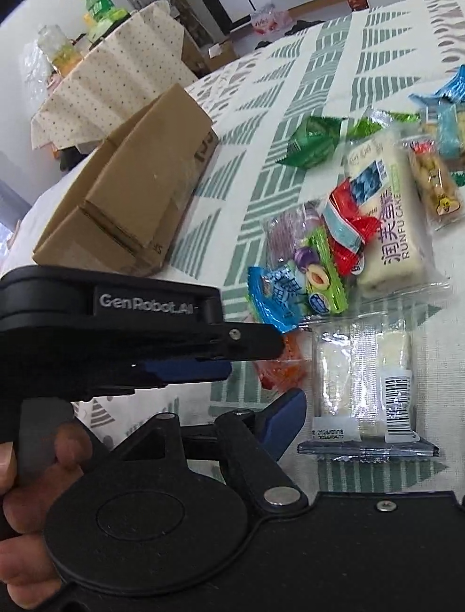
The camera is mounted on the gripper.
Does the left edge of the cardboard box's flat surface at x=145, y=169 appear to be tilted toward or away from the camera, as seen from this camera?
toward
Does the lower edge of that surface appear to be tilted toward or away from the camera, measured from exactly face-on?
toward
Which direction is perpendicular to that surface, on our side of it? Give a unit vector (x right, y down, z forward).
[0.73, -0.18, -0.66]
